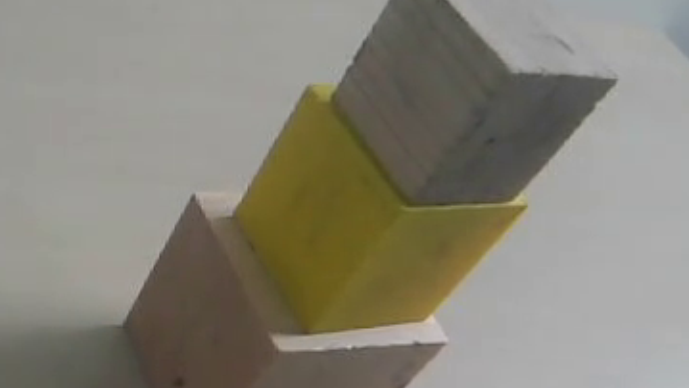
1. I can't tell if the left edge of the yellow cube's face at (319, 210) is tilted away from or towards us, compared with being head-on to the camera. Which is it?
away
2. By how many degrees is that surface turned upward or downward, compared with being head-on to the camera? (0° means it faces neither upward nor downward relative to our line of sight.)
down by 1°
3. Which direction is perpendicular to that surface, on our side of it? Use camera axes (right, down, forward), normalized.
[-0.72, 0.00, -0.70]
